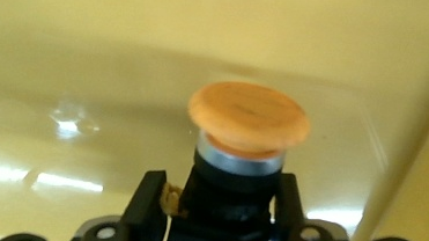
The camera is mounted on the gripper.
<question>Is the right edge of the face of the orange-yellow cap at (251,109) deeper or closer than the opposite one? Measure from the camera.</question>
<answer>deeper</answer>
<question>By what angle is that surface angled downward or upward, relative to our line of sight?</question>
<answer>up by 55°</answer>
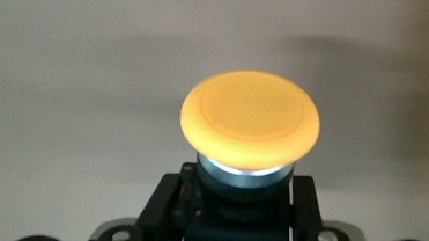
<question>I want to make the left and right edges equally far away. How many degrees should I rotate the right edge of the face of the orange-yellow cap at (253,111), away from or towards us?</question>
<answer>0°</answer>
